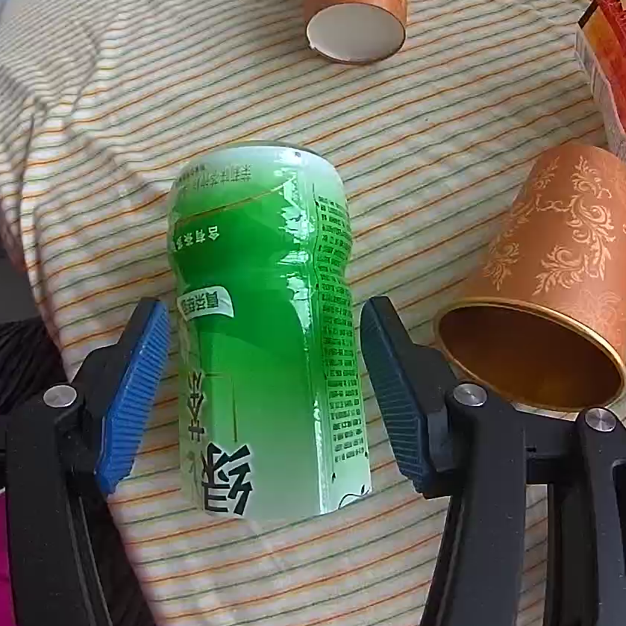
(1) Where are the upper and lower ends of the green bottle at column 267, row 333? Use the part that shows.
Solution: column 259, row 144 and column 274, row 519
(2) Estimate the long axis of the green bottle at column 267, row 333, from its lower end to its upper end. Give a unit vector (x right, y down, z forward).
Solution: (-0.07, -0.99, 0.13)
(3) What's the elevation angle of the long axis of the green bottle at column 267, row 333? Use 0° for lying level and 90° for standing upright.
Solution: 7°
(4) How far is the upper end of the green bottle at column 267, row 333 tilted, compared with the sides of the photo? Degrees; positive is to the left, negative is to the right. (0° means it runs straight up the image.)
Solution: 2
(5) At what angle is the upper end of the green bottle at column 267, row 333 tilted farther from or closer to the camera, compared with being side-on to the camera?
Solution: 6° farther from the camera
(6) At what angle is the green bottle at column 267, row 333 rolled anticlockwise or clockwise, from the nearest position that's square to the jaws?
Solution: 3° anticlockwise
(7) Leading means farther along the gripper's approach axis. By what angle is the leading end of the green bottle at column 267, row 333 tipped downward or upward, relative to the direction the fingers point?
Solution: 52° upward
